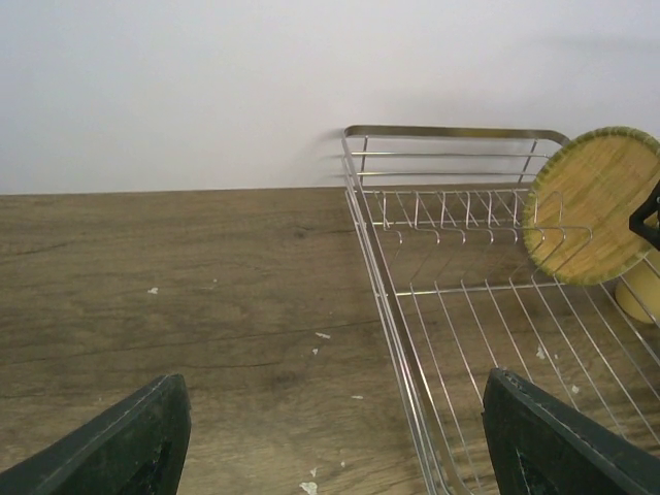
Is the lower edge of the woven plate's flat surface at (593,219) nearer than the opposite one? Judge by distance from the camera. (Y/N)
Y
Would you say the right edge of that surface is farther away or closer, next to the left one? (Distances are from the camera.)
closer
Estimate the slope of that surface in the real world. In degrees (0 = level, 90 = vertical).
72 degrees
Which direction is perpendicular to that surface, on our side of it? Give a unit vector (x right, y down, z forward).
(-0.91, -0.24, -0.34)
